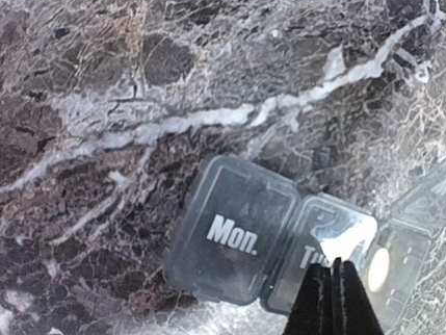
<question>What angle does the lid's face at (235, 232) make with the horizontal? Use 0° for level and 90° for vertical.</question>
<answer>2 degrees</answer>
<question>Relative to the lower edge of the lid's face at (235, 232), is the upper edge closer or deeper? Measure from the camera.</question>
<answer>closer</answer>
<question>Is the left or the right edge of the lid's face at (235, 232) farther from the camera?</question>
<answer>the right edge</answer>
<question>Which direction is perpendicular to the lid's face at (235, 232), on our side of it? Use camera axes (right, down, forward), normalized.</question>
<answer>(0.19, 0.10, -0.98)</answer>
